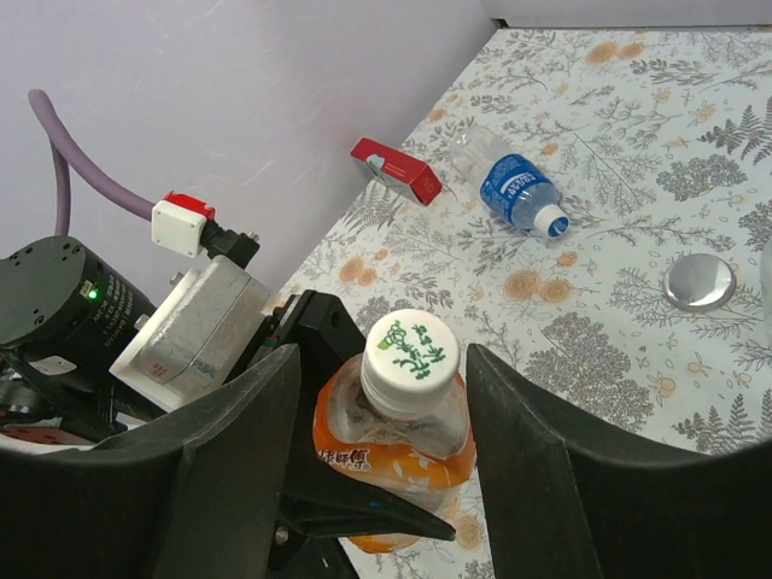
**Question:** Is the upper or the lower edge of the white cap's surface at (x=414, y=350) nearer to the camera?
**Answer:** the lower edge

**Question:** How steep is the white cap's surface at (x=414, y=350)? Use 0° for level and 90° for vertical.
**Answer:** 37°

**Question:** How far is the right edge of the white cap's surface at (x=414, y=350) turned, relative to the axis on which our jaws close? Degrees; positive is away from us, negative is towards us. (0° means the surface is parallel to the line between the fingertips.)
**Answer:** 2

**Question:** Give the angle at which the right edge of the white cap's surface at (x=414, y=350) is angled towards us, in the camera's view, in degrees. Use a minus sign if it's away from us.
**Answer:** -5

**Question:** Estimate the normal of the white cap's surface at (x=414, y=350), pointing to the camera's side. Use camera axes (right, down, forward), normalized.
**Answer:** (0.03, -0.57, -0.82)

